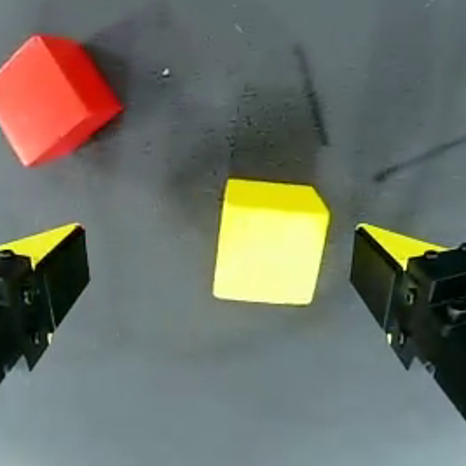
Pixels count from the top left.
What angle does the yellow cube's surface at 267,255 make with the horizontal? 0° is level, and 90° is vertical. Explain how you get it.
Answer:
Normal (right, down, forward): (-0.03, 0.36, -0.93)
Up: (-0.04, 0.37, -0.93)
Result: 1 deg
